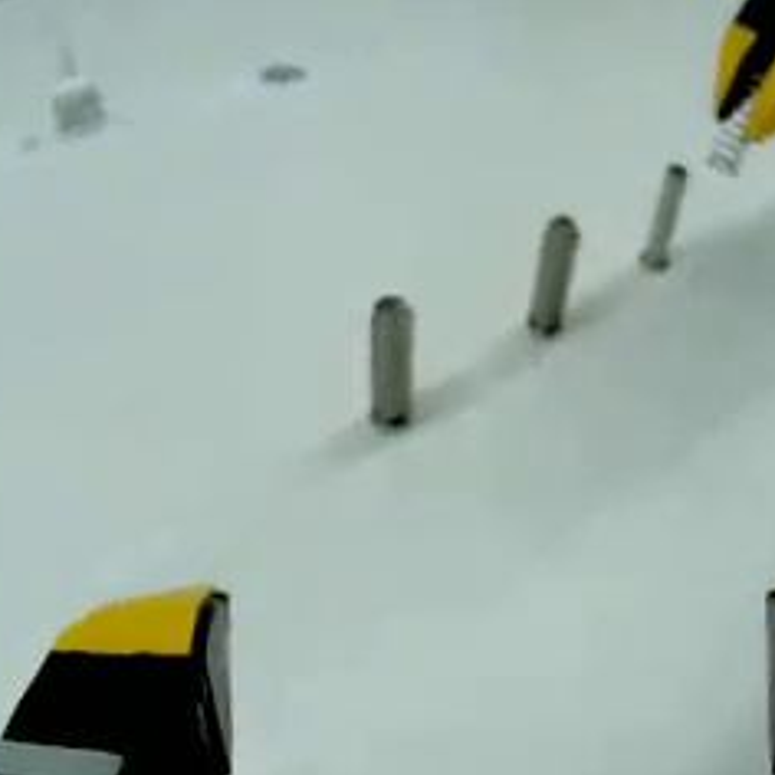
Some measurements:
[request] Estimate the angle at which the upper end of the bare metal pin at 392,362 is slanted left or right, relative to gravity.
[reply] 0 degrees
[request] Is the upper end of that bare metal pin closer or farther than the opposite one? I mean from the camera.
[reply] closer
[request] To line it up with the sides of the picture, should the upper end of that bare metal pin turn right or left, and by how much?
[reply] 0 degrees
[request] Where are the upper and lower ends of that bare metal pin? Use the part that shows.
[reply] 393,297 and 392,428
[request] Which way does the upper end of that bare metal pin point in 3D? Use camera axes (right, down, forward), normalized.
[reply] x=0.00, y=-0.71, z=-0.70
